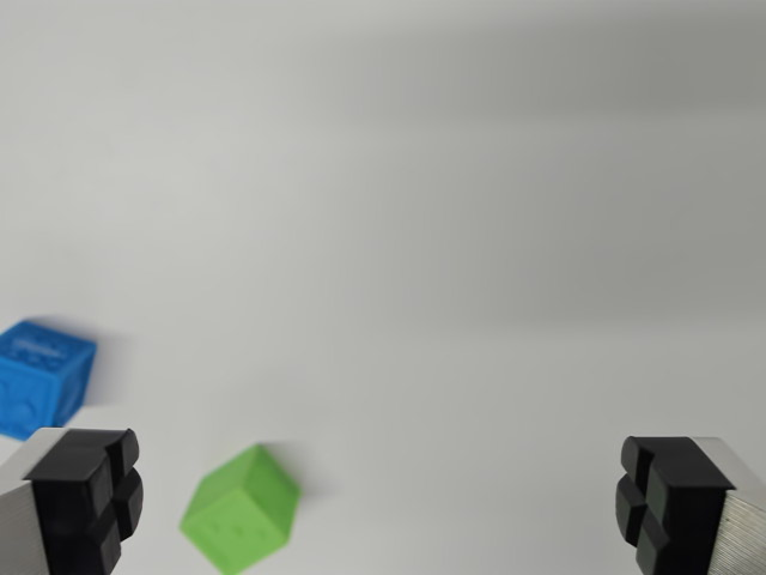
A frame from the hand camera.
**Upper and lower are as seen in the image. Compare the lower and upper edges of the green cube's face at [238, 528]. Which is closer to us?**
upper

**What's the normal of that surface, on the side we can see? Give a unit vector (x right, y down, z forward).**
(-0.02, 0.29, -0.96)

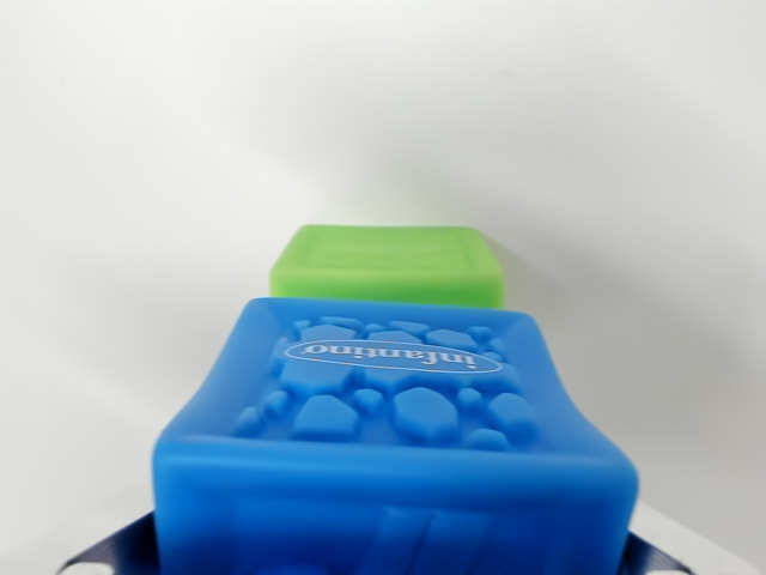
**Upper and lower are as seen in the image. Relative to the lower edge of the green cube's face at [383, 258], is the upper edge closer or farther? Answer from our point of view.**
farther

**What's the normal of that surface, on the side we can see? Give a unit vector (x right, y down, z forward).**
(0.02, -0.95, -0.31)

